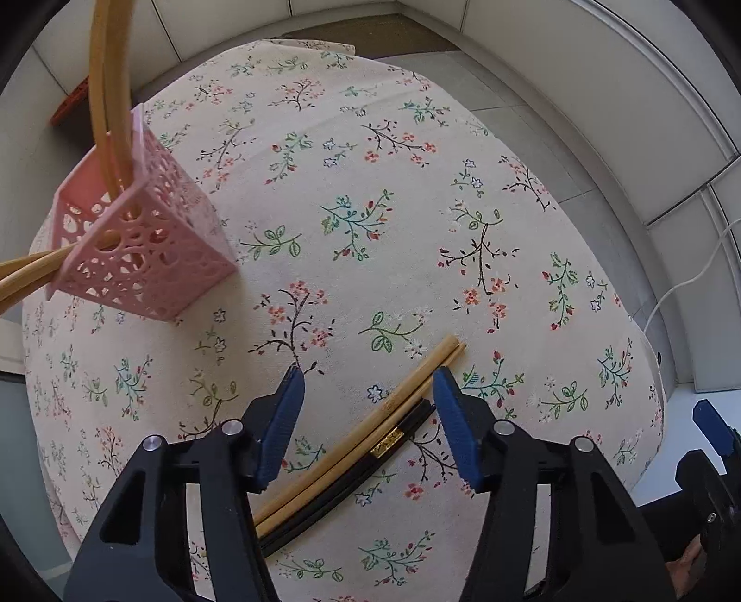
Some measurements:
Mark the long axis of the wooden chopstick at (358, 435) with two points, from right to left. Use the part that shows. (455, 336) and (253, 521)
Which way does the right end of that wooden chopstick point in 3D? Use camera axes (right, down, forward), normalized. [0.70, -0.70, 0.14]
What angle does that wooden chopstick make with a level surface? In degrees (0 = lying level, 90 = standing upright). 1 deg.
